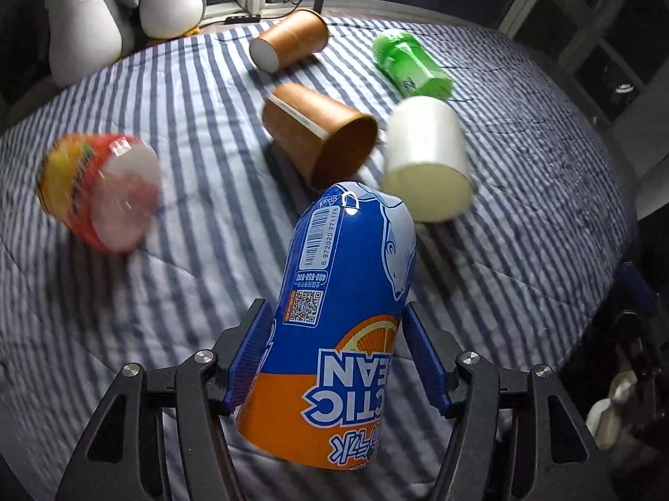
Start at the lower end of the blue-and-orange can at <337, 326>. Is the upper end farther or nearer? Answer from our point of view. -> farther
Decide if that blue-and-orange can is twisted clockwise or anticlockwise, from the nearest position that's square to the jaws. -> clockwise
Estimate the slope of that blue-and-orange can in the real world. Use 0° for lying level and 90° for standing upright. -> 3 degrees
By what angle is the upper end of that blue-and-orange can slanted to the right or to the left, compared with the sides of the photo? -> 13 degrees to the right
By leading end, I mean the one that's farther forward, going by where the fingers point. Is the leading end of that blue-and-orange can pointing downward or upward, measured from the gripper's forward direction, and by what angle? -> 45 degrees upward
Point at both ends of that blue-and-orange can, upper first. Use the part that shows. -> <369, 185> and <302, 464>
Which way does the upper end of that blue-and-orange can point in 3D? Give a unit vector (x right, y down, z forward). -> (0.23, -0.88, 0.42)
